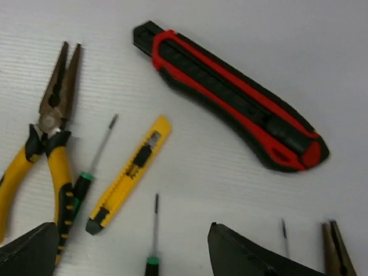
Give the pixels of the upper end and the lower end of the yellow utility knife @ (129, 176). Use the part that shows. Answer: (168, 119) and (90, 233)
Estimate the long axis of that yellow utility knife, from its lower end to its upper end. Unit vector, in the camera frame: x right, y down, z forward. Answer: x=0.56, y=-0.82, z=0.14
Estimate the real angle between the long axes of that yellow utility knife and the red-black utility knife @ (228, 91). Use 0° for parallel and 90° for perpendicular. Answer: 88 degrees
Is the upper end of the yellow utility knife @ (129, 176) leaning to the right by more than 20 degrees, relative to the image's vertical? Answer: Yes
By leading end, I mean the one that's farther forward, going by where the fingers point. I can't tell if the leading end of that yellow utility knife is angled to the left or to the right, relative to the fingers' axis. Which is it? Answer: To the right
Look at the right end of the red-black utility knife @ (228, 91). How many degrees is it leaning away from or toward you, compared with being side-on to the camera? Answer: 3 degrees away from me
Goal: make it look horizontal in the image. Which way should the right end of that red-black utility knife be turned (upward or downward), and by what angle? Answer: Turn it 36 degrees upward
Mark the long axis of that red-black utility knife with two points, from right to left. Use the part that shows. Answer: (323, 161) and (136, 25)
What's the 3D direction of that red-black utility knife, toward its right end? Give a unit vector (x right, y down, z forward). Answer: x=0.81, y=0.59, z=0.03
